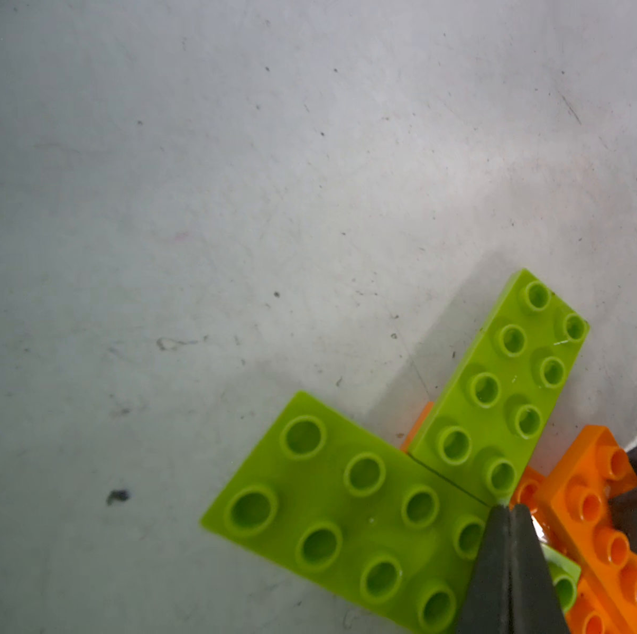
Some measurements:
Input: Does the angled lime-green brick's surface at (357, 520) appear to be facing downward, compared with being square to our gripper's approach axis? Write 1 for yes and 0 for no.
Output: 0
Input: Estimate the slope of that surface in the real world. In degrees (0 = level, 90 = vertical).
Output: 3°
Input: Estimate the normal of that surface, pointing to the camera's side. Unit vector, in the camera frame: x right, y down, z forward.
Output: (0.03, -0.15, -0.99)
